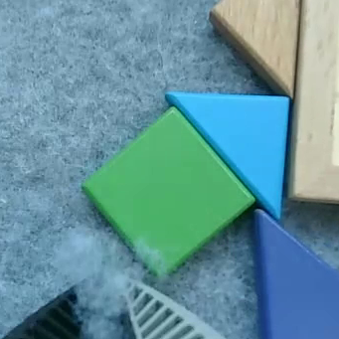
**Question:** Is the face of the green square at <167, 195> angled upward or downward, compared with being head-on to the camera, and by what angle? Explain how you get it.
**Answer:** Normal (right, down, forward): [0.00, -0.19, -0.98]
Result: Up by 8 degrees.

